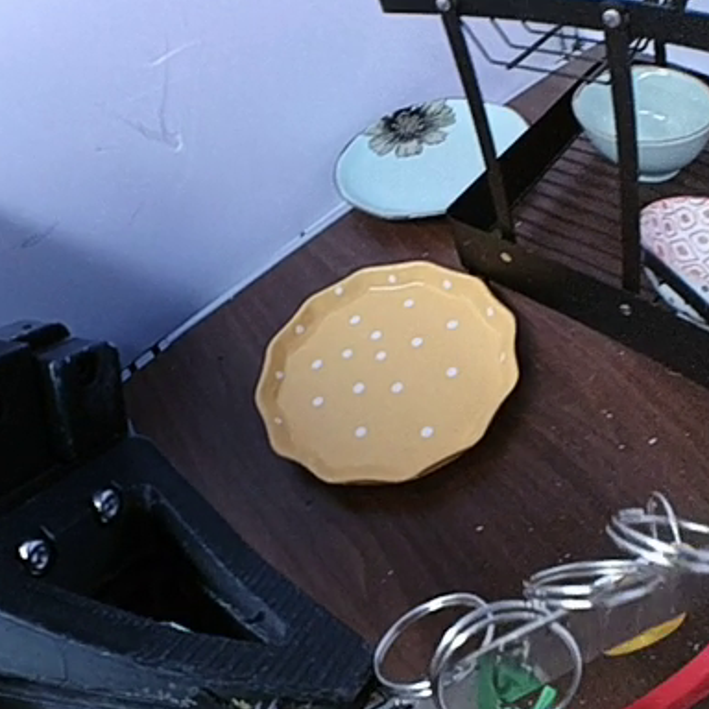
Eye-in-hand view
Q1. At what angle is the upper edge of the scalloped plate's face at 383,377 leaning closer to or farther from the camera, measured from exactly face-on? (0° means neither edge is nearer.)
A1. farther from the camera by 36 degrees

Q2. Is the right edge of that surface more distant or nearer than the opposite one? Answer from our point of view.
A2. nearer

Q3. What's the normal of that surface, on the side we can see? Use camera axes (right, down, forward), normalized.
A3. (-0.31, -0.60, -0.74)

